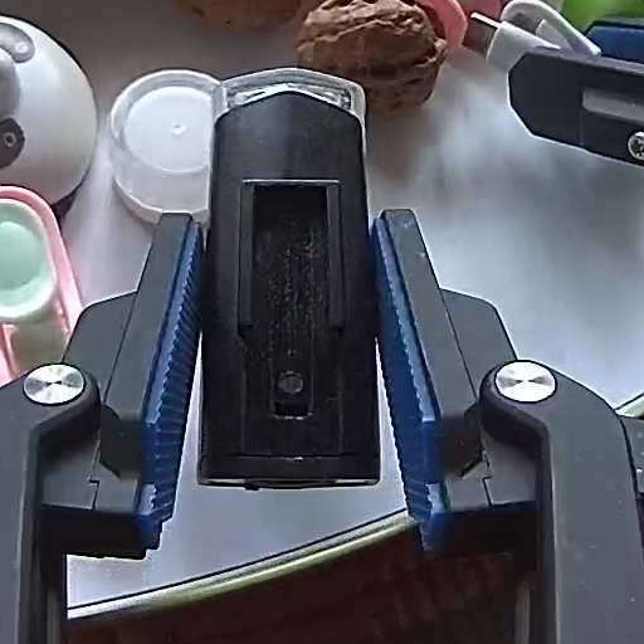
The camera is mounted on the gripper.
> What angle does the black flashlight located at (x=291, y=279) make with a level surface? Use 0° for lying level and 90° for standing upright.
6 deg
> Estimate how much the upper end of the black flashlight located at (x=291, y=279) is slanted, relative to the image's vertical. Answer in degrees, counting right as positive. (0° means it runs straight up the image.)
-2
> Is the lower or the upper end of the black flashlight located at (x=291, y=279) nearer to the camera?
lower
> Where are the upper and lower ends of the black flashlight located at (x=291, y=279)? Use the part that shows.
(x=282, y=68) and (x=300, y=487)
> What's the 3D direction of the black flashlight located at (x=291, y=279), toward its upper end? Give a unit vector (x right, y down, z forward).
[-0.05, -0.97, 0.22]
